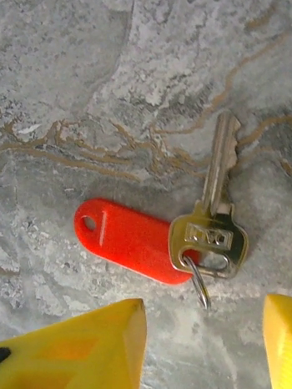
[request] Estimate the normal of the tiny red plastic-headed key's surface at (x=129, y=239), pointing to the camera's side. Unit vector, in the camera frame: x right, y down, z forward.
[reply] [-0.46, 0.23, -0.86]
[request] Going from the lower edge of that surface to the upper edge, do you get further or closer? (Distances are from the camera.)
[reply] closer
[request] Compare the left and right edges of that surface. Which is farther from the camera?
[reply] the left edge
